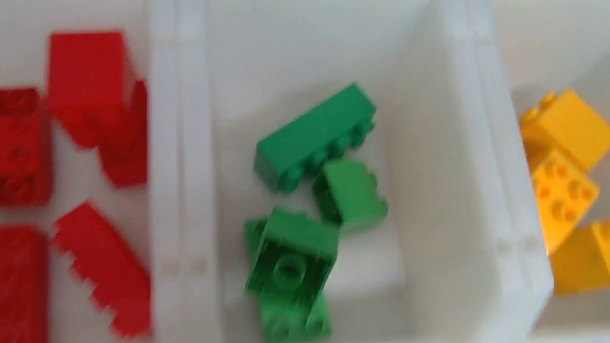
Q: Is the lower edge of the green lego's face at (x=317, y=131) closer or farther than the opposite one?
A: Closer
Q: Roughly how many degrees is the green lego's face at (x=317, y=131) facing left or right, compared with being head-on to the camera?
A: 8° right
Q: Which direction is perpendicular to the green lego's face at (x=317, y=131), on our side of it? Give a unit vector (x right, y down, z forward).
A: x=0.10, y=-0.39, z=-0.92
